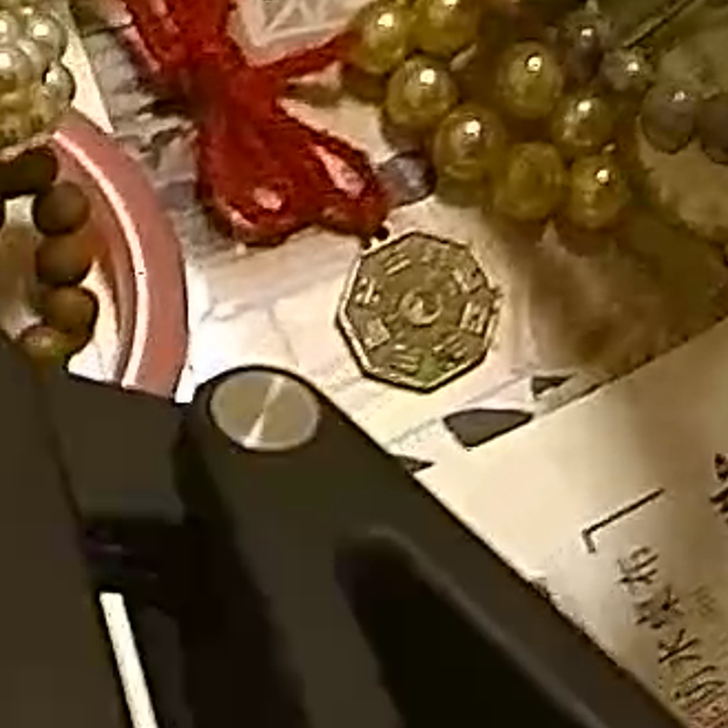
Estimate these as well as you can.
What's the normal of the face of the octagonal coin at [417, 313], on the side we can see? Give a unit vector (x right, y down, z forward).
(0.21, -0.36, -0.91)
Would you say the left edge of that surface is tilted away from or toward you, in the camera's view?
toward me
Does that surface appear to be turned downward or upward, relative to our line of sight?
upward
